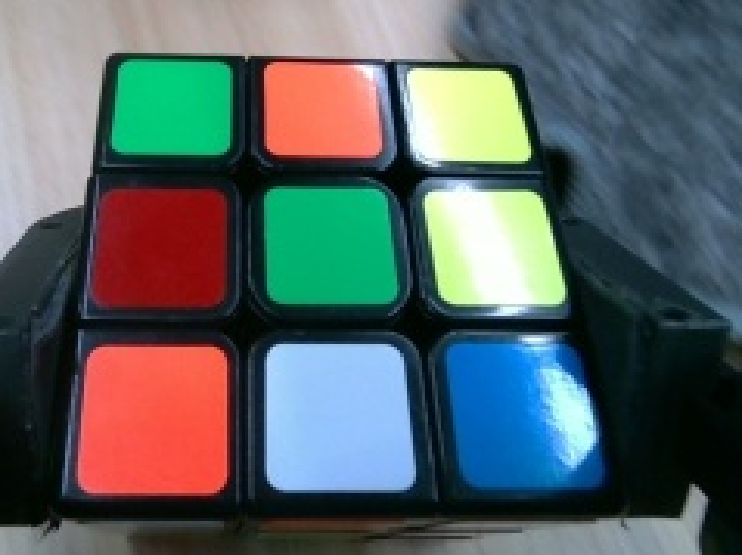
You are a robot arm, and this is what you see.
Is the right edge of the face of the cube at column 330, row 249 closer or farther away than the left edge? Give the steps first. Normal (right, down, forward): x=0.18, y=-0.42, z=-0.89
Result: farther away
